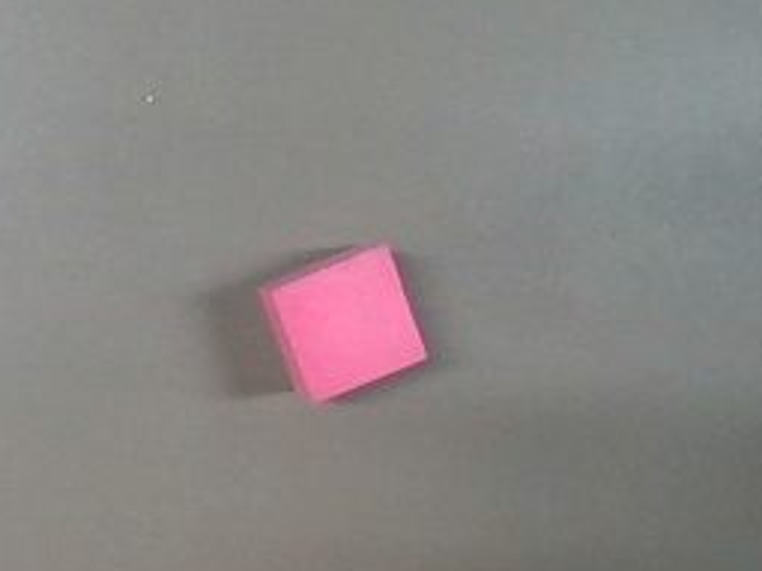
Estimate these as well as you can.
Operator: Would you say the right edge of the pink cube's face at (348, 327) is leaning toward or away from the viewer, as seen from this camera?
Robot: away
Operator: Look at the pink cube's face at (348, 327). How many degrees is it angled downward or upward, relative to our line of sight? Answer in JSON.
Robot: {"direction": "down", "degrees": 3}
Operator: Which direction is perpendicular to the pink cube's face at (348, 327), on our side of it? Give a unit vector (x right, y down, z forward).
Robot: [0.17, 0.02, -0.99]
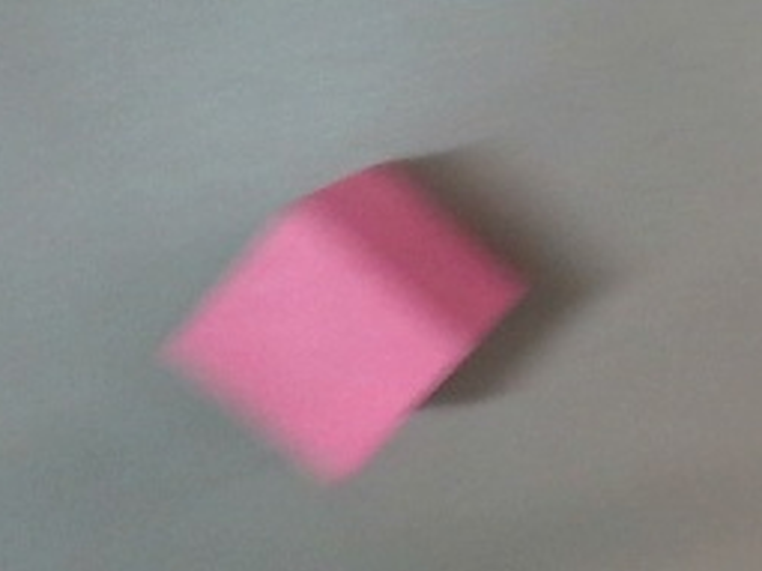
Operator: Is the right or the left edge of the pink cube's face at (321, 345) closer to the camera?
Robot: right
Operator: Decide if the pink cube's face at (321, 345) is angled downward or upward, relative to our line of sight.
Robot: down
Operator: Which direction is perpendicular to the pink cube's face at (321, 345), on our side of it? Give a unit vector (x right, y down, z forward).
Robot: [-0.40, 0.29, -0.87]
